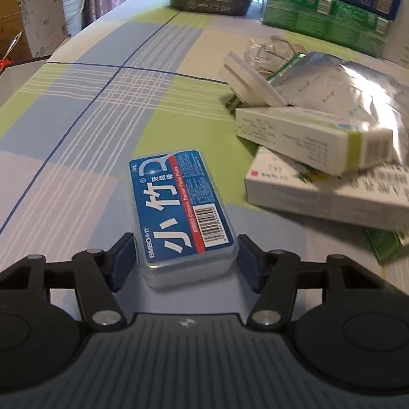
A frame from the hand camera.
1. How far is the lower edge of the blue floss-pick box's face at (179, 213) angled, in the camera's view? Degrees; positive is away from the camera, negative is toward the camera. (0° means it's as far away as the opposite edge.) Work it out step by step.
Normal (right, down, forward): (0.07, -0.57, -0.82)
Result: -33
